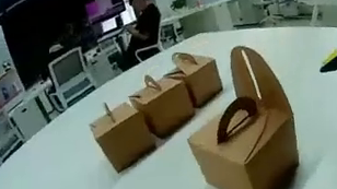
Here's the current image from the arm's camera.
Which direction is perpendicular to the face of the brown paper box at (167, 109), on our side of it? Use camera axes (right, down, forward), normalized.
(0.49, 0.12, -0.87)

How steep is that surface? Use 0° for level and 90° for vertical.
89°

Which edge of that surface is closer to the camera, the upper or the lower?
Upper

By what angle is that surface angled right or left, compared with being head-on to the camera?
Right by 30°

